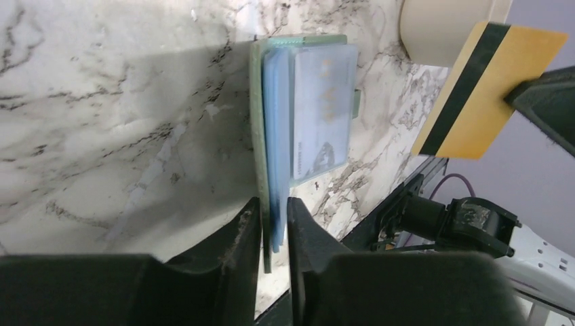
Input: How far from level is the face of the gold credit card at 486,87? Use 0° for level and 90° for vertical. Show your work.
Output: Normal (right, down, forward): (-0.05, 0.66, -0.75)
Up: (0.77, 0.27, -0.58)
Result: 55°
